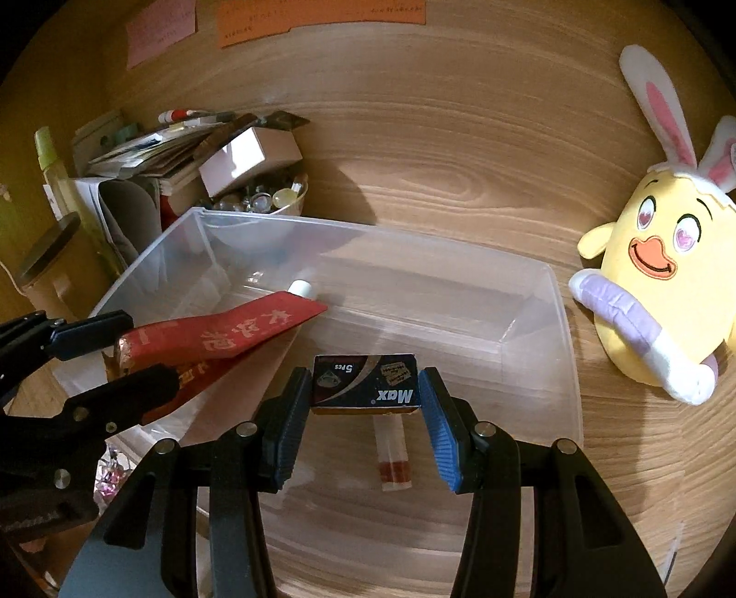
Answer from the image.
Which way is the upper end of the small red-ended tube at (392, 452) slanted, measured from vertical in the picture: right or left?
Left.
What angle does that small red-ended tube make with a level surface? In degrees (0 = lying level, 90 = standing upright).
0°.
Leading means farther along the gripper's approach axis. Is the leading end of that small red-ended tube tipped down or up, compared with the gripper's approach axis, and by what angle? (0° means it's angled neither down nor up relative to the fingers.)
Up by 34°.
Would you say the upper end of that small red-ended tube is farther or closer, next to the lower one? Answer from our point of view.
Farther.
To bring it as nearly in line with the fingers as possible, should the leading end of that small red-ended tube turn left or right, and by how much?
Turn it right by 8°.
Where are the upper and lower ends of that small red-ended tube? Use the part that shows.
(385, 413) and (398, 490)
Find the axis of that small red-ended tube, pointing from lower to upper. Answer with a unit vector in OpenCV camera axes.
[-0.13, -0.73, 0.67]
